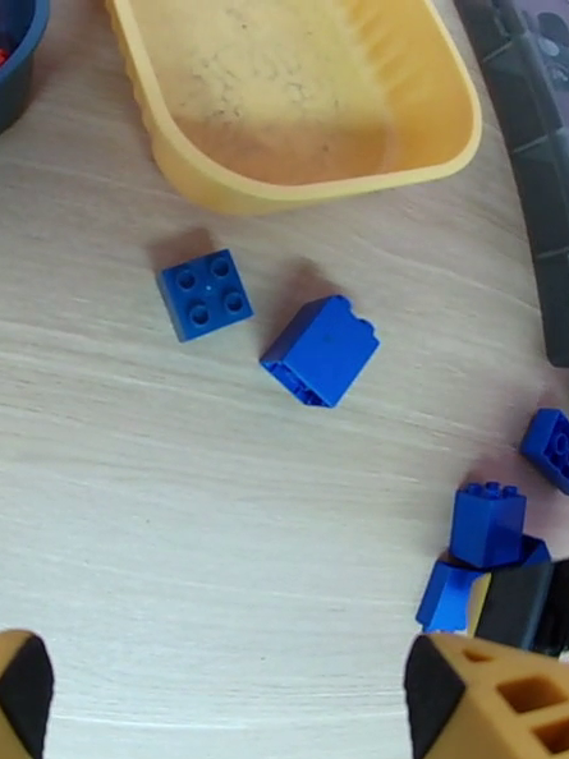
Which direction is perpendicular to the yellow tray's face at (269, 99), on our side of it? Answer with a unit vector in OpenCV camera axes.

[0.36, 0.00, -0.93]

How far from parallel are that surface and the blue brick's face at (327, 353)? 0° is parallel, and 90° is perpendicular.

1 degree

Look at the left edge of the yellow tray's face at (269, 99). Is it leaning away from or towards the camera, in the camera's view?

Towards the camera

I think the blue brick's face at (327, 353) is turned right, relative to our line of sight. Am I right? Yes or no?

Yes

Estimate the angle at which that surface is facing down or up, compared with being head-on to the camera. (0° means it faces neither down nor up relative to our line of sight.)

4 degrees up

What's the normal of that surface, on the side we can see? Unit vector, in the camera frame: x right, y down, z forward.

[0.37, -0.01, -0.93]

